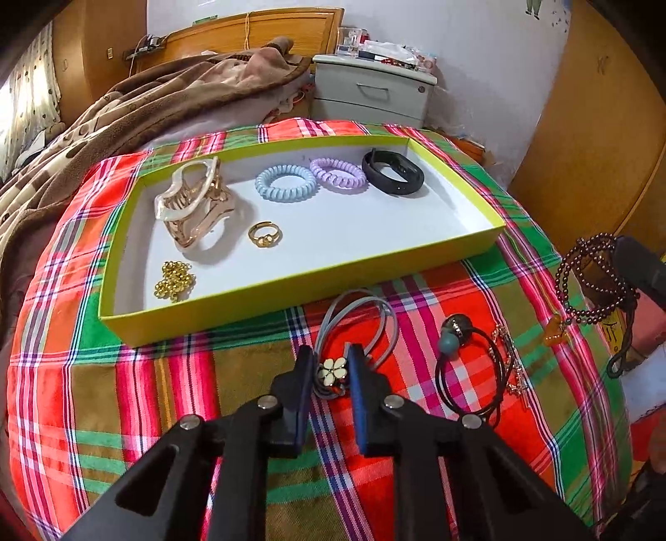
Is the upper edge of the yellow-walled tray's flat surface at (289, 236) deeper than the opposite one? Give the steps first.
Normal (right, down, forward): [0.11, -0.61, -0.78]
Result: Yes.
